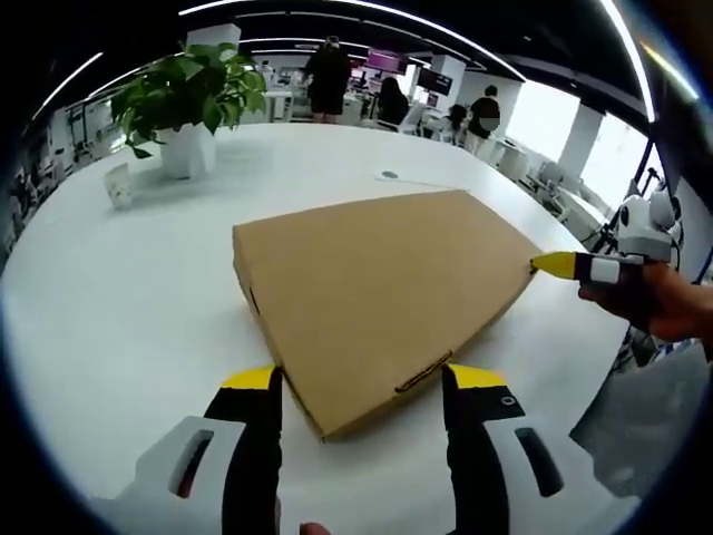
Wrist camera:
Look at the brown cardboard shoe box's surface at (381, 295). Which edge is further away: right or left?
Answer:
right
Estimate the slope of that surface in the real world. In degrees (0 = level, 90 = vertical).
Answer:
2°
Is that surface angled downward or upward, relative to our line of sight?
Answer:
up
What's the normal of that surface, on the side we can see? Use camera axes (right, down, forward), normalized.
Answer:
x=0.16, y=-0.67, z=-0.72
